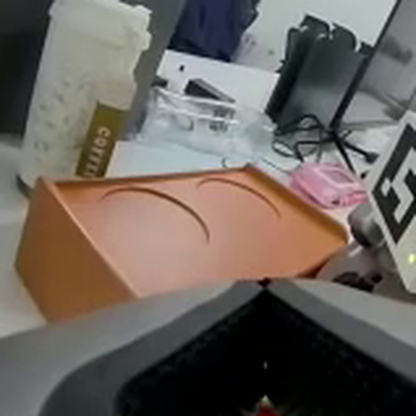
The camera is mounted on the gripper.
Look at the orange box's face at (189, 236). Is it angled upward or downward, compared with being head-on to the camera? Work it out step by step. Normal (right, down, forward): x=0.37, y=-0.79, z=-0.48
Result: Up.
